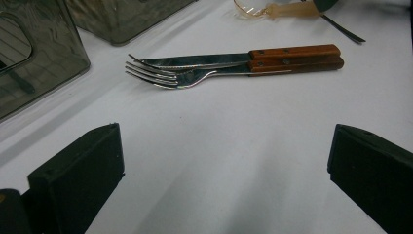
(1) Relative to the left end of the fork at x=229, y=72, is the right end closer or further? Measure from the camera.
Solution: further
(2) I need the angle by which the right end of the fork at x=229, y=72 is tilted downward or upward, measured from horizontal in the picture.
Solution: up by 6 deg
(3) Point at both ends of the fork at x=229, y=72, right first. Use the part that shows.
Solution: x=343, y=59 and x=127, y=83
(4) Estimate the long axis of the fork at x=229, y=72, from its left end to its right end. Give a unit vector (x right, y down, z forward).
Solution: (0.98, -0.14, 0.15)
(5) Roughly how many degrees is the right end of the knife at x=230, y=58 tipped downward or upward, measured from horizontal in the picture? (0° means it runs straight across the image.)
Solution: up by 5 deg
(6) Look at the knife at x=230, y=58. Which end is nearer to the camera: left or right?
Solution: left
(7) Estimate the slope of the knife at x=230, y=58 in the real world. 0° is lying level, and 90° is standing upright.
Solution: 3 deg
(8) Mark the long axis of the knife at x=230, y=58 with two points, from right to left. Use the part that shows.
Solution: x=340, y=49 and x=132, y=67
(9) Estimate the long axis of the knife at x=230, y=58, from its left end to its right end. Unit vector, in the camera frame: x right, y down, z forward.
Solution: (0.98, -0.12, 0.13)
